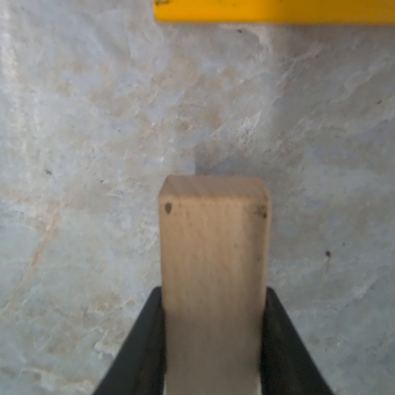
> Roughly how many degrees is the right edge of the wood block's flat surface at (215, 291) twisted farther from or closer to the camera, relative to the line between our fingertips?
farther from the camera by 1 degree
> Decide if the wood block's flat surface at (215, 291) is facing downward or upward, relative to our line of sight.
downward
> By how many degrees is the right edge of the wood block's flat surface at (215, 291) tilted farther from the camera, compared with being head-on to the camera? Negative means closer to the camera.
0
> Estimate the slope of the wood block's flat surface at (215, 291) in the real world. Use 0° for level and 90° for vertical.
12 degrees
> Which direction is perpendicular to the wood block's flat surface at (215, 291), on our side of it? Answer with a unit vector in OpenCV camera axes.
x=-0.06, y=0.35, z=-0.93
